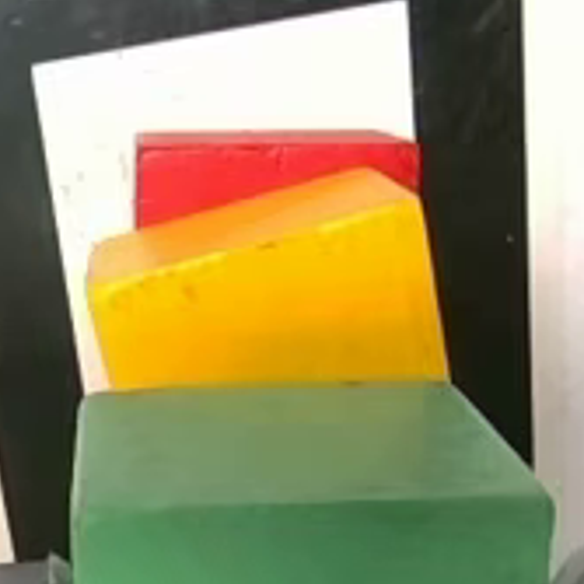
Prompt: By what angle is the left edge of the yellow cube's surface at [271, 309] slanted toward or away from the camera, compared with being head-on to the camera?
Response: 4° toward

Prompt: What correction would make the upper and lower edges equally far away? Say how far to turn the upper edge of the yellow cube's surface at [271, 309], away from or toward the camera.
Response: Turn it 2° away from the camera

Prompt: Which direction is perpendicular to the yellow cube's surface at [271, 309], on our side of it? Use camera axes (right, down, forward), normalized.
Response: (0.09, 0.03, -1.00)

